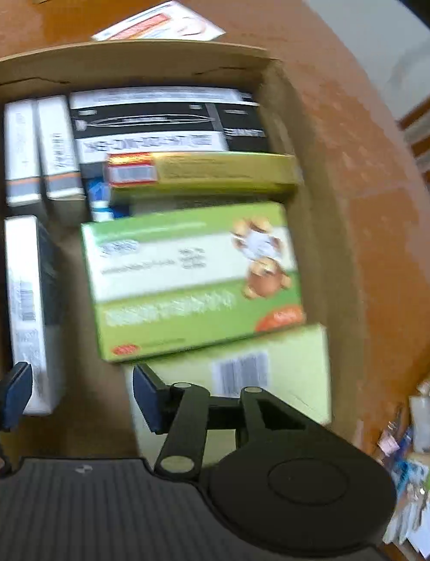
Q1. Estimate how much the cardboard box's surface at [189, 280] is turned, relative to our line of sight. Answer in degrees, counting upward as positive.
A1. 6

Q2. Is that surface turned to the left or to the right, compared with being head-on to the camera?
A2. Right.

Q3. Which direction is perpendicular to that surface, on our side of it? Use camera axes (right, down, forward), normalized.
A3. [0.35, -0.10, -0.93]

